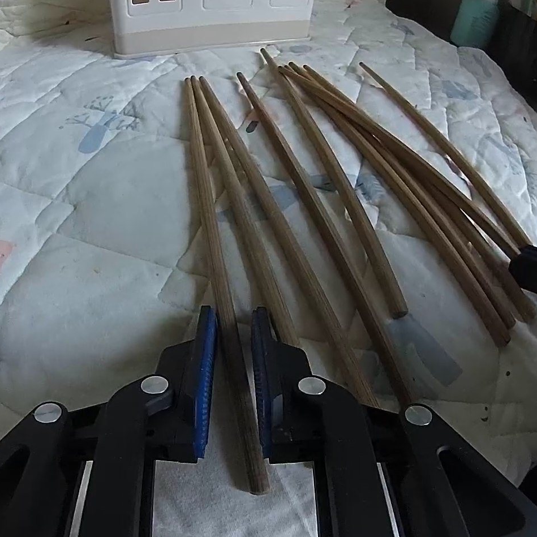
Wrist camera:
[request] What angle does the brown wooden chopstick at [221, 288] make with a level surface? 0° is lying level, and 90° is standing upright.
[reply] 1 degree
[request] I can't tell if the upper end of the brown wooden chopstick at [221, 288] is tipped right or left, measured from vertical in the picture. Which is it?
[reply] left
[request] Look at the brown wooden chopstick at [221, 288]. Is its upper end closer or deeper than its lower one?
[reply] deeper
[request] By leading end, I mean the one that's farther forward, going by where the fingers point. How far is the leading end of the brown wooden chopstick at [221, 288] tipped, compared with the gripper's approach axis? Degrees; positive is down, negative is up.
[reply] -38
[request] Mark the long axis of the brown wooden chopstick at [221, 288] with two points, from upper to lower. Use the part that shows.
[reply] [187, 78] and [261, 494]
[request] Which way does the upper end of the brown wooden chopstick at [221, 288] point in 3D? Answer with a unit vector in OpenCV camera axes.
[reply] (-0.23, -0.85, 0.47)
